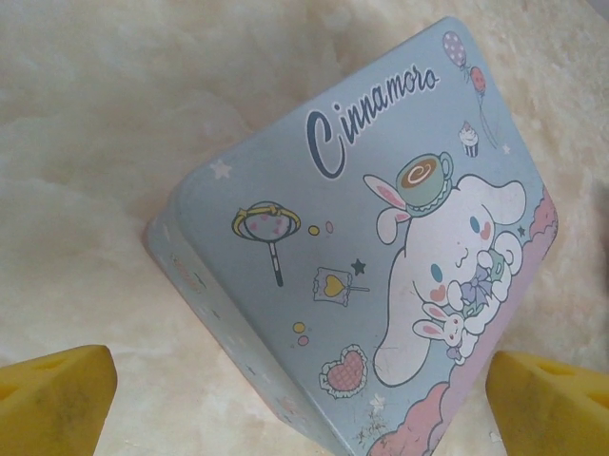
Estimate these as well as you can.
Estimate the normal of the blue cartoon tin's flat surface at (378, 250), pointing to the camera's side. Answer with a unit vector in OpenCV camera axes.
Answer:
x=0.52, y=-0.13, z=-0.85
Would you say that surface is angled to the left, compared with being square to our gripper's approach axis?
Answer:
nope
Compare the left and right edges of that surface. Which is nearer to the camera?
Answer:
left
